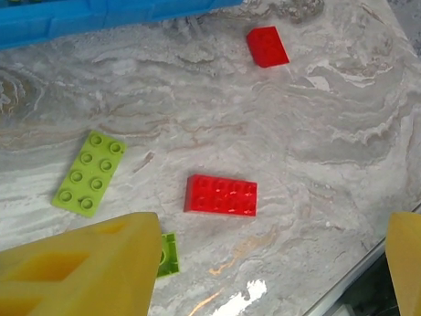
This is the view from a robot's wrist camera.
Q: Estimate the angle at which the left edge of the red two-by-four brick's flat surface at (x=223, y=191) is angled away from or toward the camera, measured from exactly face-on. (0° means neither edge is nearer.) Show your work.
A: Normal (right, down, forward): (0.33, -0.17, -0.93)
Result: 21 deg toward
